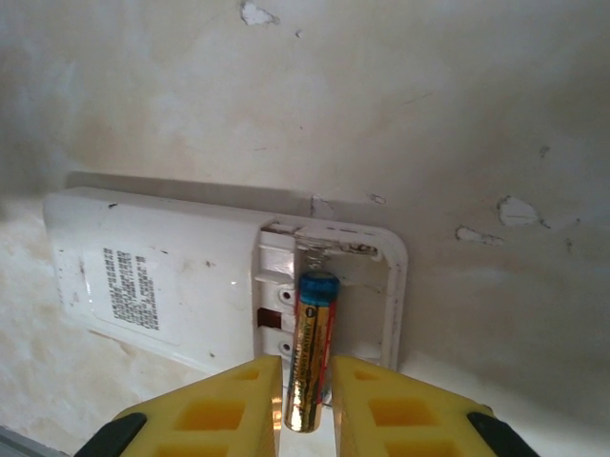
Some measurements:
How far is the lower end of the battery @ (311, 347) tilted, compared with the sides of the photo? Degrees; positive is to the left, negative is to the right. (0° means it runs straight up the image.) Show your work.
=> Ends: lower (300, 432); upper (320, 271)
Result: 7
